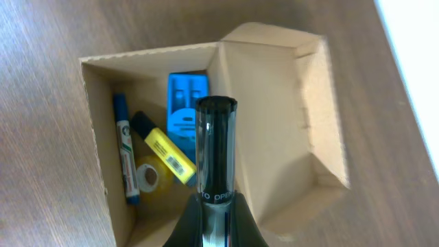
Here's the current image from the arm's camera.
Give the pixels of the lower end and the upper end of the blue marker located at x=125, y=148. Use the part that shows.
x=133, y=204 and x=118, y=94
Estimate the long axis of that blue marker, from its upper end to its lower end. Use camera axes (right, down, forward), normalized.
[0.22, 0.95, -0.23]
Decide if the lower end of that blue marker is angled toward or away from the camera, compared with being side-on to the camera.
toward
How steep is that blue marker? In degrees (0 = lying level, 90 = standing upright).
14 deg
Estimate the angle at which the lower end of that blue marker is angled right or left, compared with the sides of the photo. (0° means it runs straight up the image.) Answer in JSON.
{"direction": "right", "degrees": 7}
